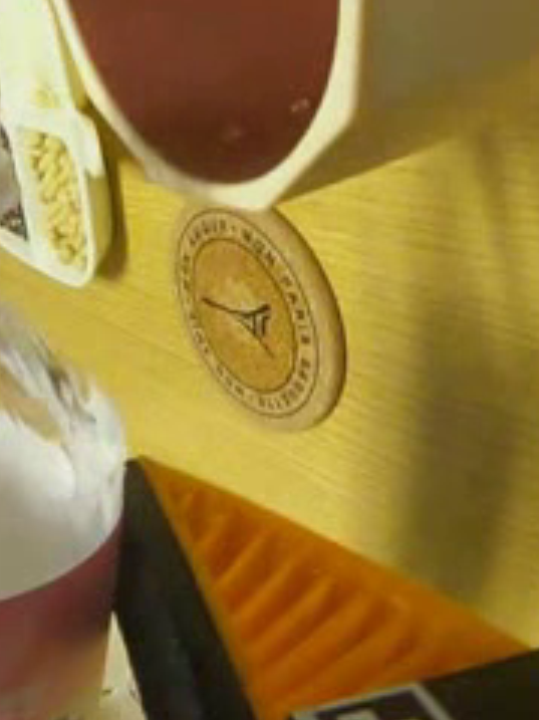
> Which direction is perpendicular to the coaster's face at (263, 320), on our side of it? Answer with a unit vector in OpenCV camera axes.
(-0.77, 0.31, -0.56)
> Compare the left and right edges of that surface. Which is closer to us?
Right
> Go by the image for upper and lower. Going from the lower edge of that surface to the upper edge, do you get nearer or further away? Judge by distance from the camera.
Nearer
